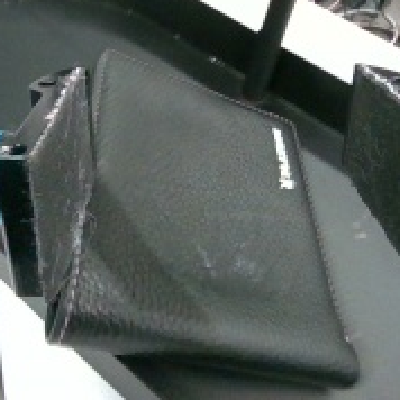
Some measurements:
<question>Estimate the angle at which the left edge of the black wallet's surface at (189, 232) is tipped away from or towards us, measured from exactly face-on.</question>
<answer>towards us by 13°</answer>
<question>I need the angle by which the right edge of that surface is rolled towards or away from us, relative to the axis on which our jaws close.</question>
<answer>away from us by 10°</answer>
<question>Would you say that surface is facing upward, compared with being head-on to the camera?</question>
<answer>yep</answer>
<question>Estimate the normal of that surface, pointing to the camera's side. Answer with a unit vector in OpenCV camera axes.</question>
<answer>x=0.21, y=-0.56, z=-0.80</answer>
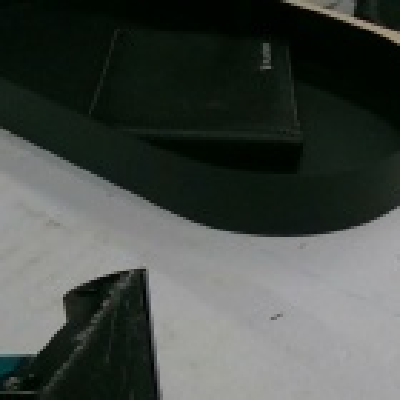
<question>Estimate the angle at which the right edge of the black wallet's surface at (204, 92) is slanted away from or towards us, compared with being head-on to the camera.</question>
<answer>towards us by 3°</answer>
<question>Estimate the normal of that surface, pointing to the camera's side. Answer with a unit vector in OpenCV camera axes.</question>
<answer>x=-0.04, y=-0.81, z=-0.59</answer>
